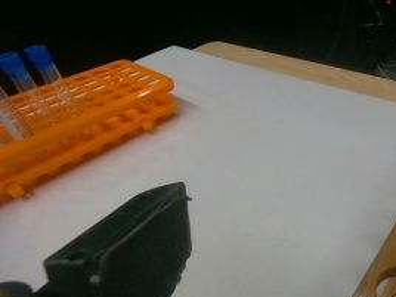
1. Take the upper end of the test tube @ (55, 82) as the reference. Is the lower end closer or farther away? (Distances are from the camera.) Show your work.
Ends: lower (74, 115); upper (33, 45)
Axis, upper to lower (right, down, forward): [0.17, 0.74, 0.64]
Result: Farther away
